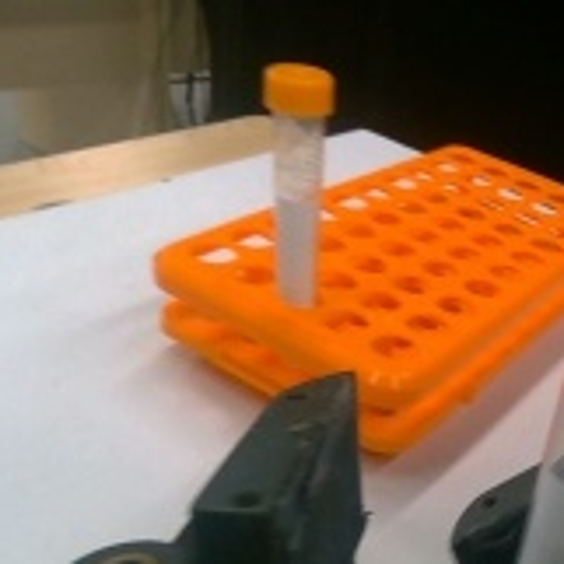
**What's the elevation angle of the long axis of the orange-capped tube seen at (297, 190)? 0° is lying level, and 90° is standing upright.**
87 degrees

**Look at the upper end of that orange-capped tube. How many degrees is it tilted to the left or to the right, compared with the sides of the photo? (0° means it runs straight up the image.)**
right by 1 degree

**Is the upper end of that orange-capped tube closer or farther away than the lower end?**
closer

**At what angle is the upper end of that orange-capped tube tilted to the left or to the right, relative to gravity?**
left by 3 degrees

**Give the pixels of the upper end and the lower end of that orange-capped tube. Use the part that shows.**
(299, 66) and (296, 306)

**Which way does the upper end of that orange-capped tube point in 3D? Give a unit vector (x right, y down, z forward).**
(0.02, -0.88, -0.47)

